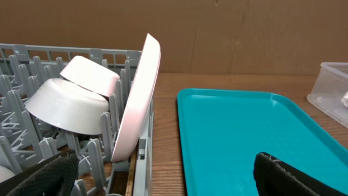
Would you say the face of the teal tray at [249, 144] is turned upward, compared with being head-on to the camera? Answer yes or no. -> yes
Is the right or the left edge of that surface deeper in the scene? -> right
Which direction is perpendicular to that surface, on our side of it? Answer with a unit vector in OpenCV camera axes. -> x=0.09, y=-0.85, z=-0.51
